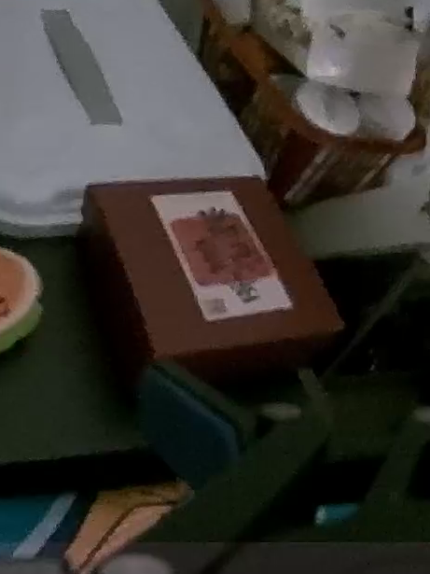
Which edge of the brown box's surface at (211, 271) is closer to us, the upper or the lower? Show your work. Normal (right, down, forward): (0.33, -0.62, -0.71)
Result: lower
